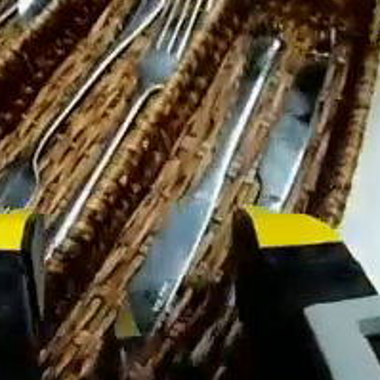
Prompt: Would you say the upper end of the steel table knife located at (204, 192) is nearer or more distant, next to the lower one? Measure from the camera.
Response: More distant.

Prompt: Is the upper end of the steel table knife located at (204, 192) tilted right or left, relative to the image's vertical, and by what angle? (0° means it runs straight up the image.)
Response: Right by 26°.

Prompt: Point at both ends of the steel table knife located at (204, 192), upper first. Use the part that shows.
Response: (270, 35) and (123, 339)

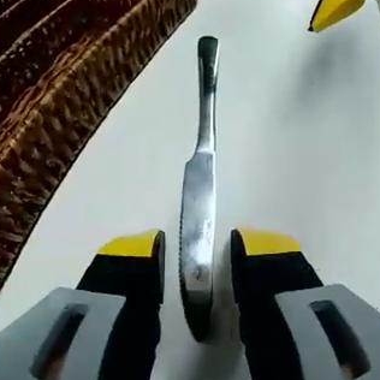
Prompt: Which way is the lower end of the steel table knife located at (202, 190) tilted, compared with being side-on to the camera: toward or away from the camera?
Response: Toward.

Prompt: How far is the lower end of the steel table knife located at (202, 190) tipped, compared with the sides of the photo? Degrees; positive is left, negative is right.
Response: 4

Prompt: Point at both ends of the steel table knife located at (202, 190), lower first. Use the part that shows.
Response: (189, 340) and (210, 36)

